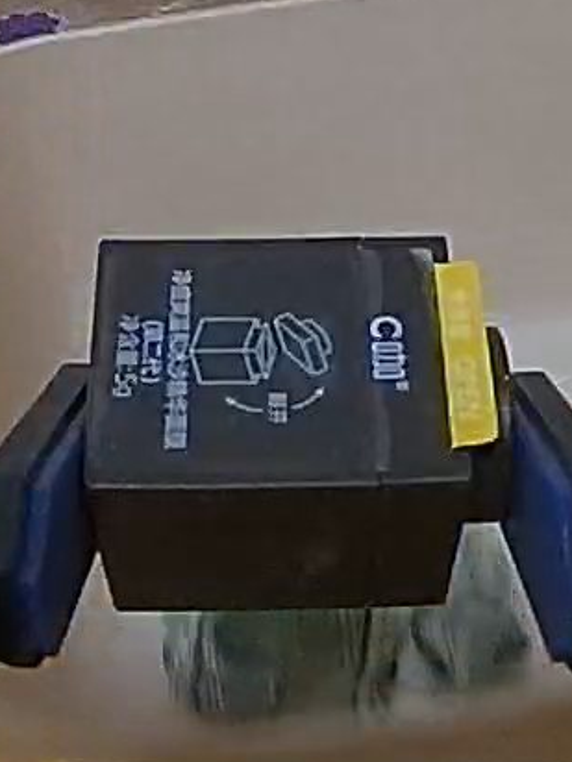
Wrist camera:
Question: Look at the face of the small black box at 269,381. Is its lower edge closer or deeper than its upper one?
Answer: closer

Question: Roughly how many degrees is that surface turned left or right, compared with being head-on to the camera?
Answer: 1° left

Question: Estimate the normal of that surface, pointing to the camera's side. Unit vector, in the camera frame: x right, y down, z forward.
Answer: x=0.00, y=-0.55, z=-0.84

